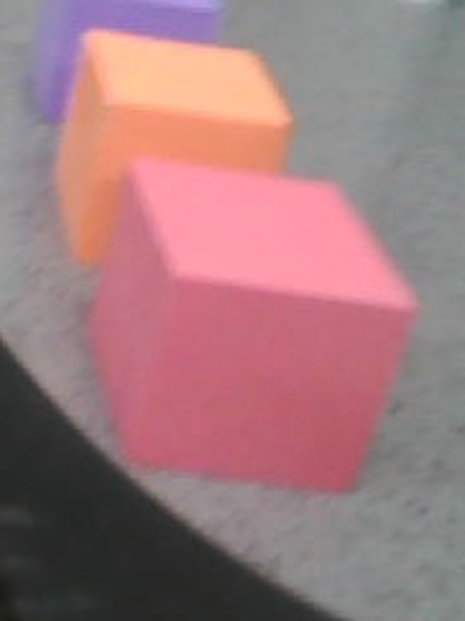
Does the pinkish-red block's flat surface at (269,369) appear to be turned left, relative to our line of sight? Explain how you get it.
Normal (right, down, forward): x=0.22, y=0.58, z=-0.78
Result: no
